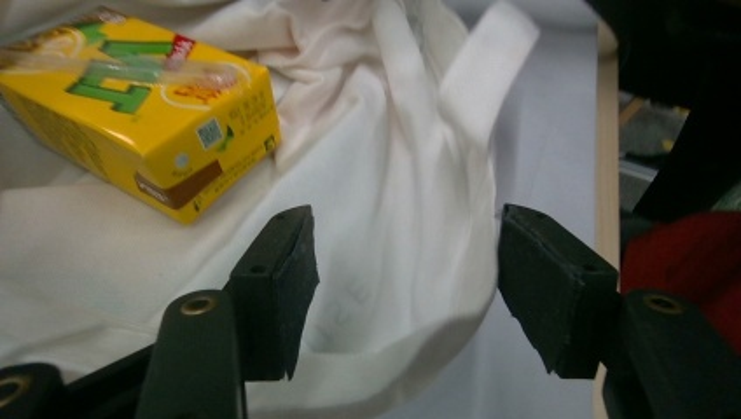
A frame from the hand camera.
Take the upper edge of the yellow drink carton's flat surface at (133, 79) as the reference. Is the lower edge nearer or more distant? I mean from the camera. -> nearer
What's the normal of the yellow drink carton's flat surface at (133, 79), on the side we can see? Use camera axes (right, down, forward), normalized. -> (0.05, -0.62, -0.78)
